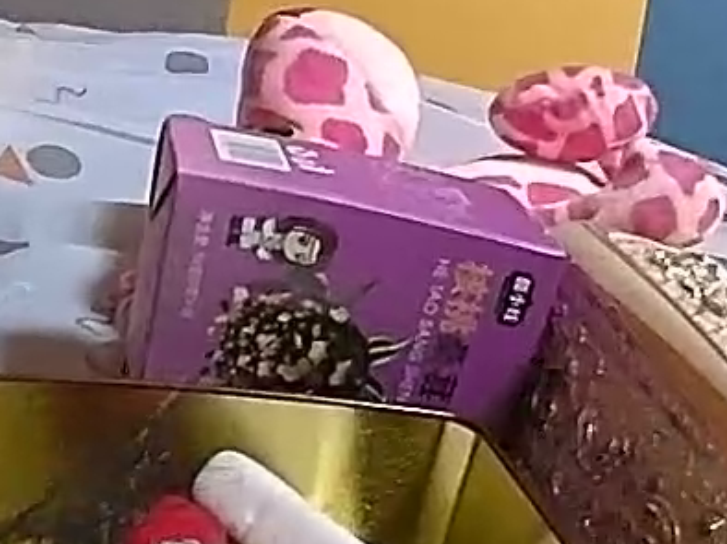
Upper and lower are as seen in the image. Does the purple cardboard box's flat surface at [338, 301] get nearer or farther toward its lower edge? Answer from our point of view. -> farther
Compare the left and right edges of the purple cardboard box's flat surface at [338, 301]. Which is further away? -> right
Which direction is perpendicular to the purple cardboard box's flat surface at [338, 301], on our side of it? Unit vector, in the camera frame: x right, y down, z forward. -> [0.20, 0.33, -0.92]
